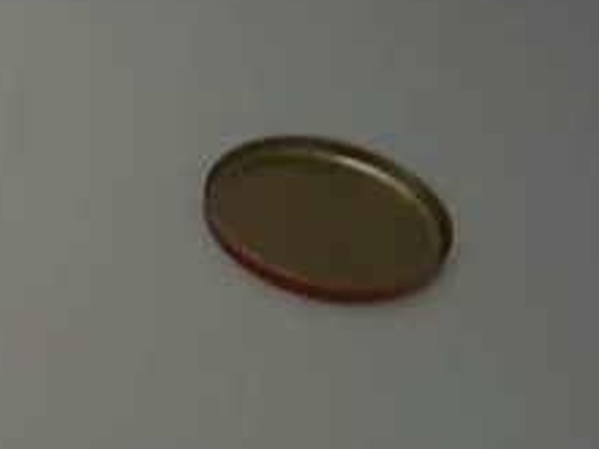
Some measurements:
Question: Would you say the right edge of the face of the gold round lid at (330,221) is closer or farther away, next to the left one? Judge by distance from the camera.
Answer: farther away

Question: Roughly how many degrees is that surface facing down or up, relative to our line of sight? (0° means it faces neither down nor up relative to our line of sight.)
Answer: up by 41°

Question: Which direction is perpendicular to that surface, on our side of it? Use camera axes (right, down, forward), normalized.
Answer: x=0.33, y=-0.61, z=-0.72

